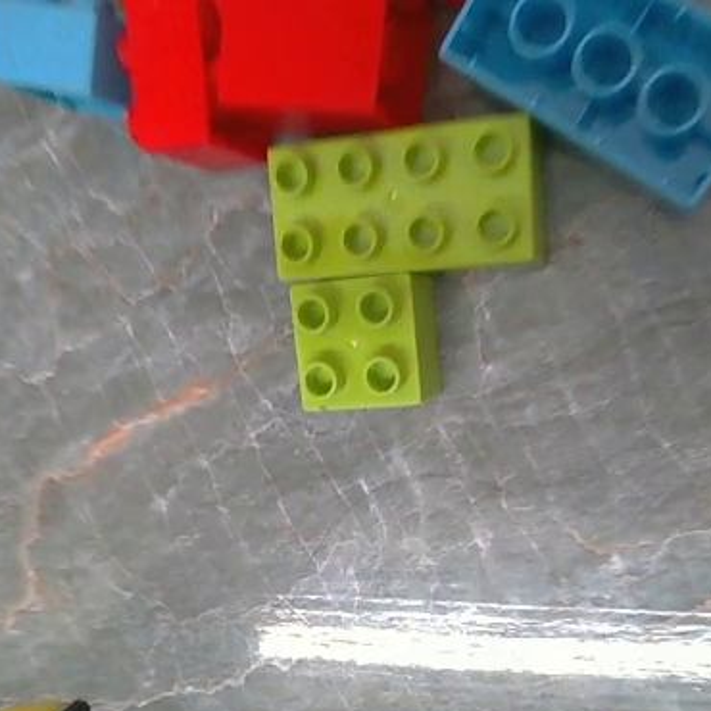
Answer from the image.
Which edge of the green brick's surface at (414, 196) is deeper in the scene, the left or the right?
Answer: The left edge.
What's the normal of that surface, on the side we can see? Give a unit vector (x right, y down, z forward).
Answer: x=-0.38, y=0.08, z=-0.92
